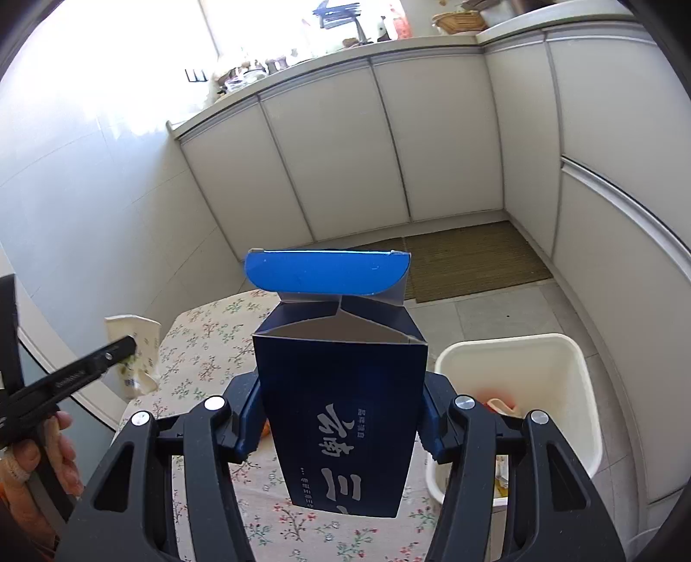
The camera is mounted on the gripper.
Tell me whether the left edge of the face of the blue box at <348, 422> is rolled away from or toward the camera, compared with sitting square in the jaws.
away
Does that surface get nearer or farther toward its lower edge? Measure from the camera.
farther
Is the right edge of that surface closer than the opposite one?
yes
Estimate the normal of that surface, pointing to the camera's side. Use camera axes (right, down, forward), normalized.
(-0.13, 0.16, -0.98)
